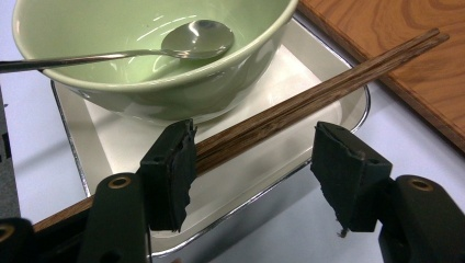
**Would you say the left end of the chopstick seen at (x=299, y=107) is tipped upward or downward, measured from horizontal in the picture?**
Downward.

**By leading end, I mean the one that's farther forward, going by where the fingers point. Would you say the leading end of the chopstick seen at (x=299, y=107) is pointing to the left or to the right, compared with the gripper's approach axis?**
To the right.

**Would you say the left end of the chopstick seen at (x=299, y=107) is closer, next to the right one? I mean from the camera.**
Yes.

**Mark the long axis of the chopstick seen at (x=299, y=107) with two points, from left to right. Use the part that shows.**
(x=192, y=162) and (x=446, y=32)

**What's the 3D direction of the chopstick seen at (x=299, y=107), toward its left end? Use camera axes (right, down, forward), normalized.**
(-0.88, 0.44, -0.18)

